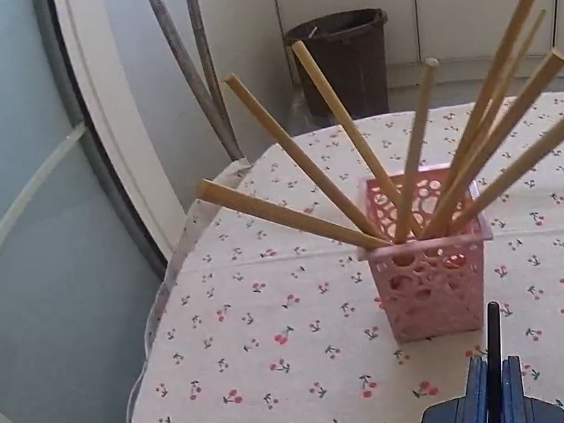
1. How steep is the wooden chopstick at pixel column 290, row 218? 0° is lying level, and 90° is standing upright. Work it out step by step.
Ends: right column 387, row 247; left column 195, row 188
Axis, left to right (right, down, forward): [0.73, 0.23, 0.64]
Up: [-0.33, -0.77, -0.55]
Result: 51°
